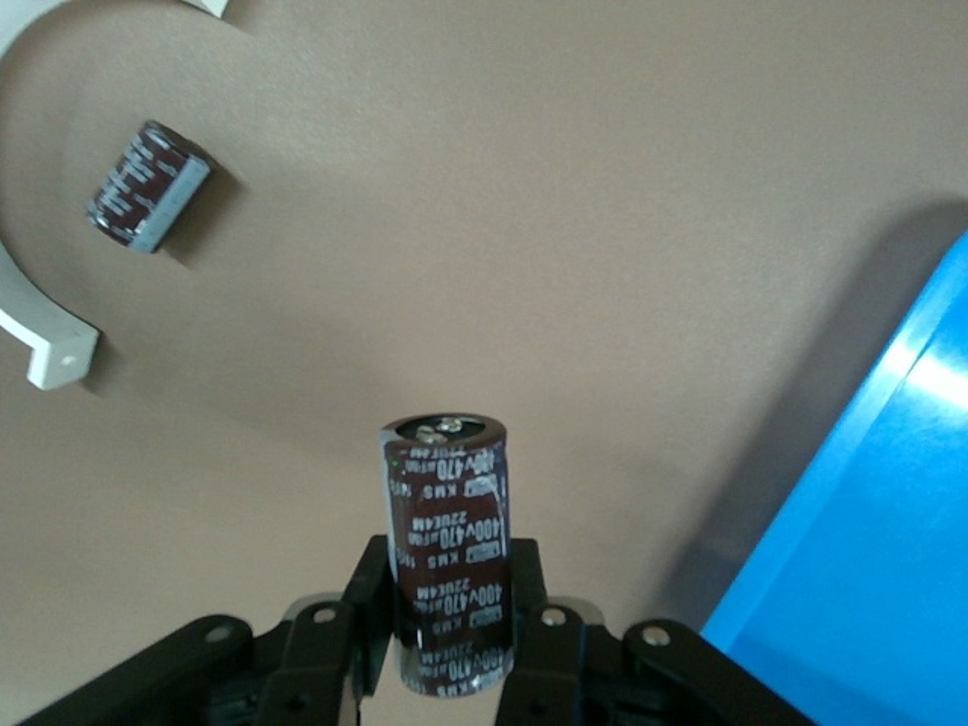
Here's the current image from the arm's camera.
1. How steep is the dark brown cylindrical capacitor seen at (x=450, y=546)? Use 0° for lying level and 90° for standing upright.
4 deg
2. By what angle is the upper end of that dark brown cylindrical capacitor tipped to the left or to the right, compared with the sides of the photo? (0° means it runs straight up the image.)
left by 5 deg
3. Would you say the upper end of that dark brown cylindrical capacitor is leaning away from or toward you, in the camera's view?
toward
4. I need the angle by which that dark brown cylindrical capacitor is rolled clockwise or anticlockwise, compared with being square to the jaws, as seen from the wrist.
anticlockwise by 3 deg
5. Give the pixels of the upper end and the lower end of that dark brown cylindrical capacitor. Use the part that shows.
(x=439, y=414) and (x=462, y=695)
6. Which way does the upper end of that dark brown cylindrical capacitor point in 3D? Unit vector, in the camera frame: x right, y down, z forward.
[-0.07, -0.99, -0.09]
